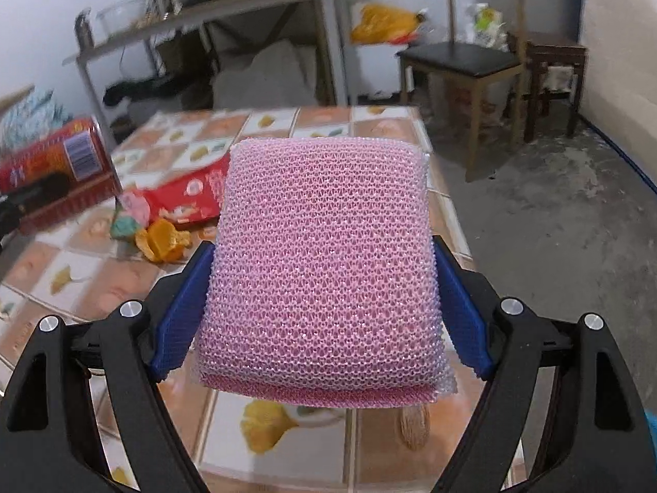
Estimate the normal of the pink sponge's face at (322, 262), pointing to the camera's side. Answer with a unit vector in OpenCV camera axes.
(-0.08, -0.39, -0.92)
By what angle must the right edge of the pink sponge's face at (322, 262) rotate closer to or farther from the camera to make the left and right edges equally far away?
turn it 6° farther from the camera
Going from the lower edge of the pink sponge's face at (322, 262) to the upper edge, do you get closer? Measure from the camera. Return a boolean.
false
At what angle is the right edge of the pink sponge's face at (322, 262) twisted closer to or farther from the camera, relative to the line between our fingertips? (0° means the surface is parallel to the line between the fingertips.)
6° closer
